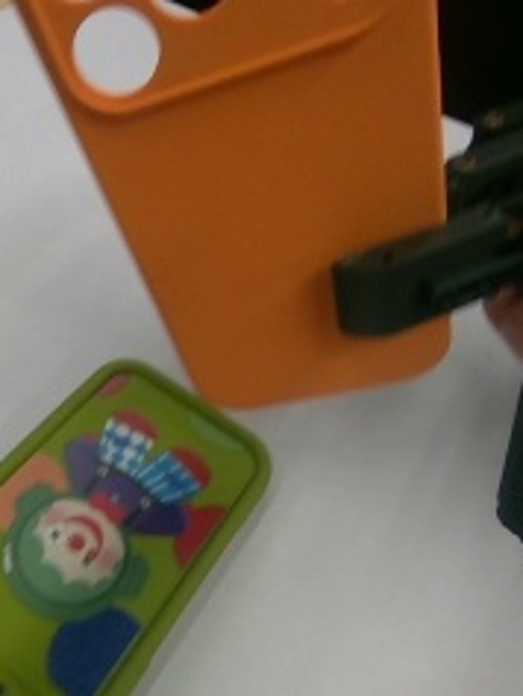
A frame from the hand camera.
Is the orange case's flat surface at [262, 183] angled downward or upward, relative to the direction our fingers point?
Downward
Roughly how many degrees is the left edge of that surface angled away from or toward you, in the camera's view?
8° toward me
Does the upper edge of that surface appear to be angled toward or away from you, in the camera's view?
Toward me
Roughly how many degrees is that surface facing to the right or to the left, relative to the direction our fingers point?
3° to the left
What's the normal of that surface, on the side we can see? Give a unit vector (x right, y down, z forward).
[0.10, 0.70, -0.71]
